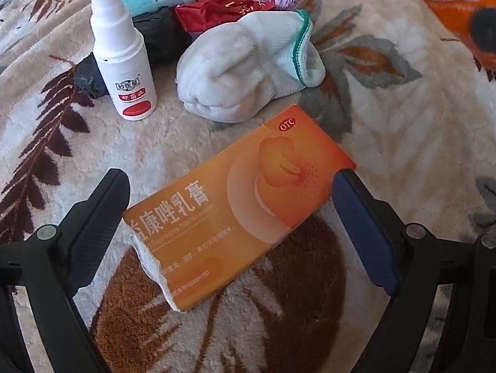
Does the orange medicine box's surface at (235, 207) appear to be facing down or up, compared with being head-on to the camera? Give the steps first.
Normal (right, down, forward): [0.12, -0.32, -0.94]
Result: up

